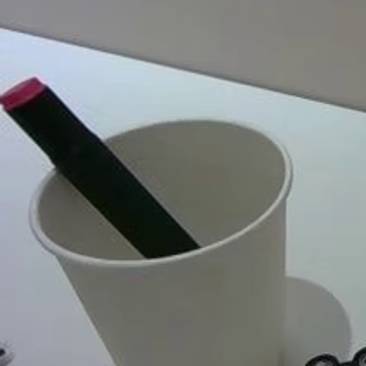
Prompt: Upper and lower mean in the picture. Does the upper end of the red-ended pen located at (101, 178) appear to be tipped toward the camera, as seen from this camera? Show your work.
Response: Ends: upper (15, 87); lower (180, 262)
Axis, lower to upper (right, down, forward): x=-0.59, y=-0.74, z=-0.32
Result: yes

